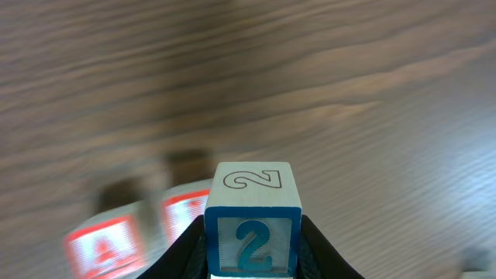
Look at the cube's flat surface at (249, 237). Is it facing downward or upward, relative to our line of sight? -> Downward.
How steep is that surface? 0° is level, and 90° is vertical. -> 20 deg.
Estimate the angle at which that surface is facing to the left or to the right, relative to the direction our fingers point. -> 1 deg to the left.
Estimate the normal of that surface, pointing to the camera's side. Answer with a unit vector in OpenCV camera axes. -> [-0.02, 0.27, -0.96]
